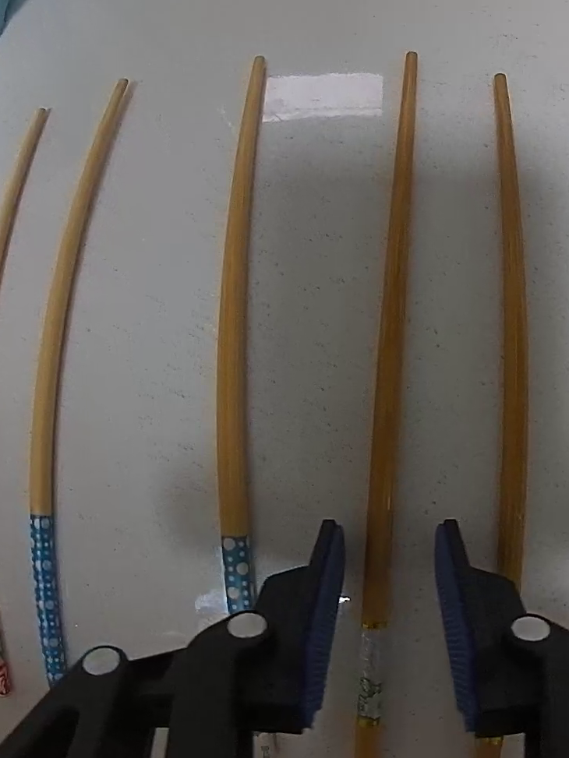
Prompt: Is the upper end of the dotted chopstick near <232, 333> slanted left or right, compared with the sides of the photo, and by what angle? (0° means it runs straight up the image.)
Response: 2° right

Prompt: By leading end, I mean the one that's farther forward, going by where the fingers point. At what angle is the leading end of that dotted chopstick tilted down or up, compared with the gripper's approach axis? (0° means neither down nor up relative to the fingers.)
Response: 72° up

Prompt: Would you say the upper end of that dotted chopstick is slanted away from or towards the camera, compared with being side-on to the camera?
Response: Away

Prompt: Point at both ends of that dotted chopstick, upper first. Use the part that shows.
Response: <261, 57> and <242, 613>

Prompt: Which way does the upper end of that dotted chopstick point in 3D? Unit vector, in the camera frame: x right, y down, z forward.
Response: (-0.01, -0.99, 0.15)

